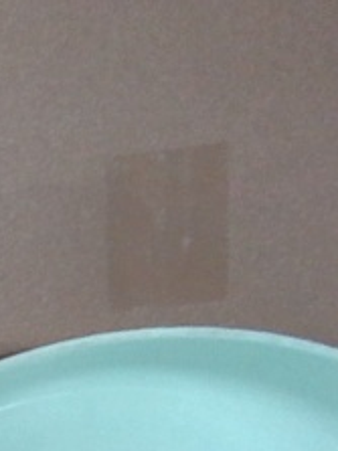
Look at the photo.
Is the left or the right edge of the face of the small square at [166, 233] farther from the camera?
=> right
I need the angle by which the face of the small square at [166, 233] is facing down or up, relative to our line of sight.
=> up by 3 deg
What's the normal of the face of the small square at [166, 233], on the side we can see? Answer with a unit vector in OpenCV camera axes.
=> (0.48, -0.06, -0.88)
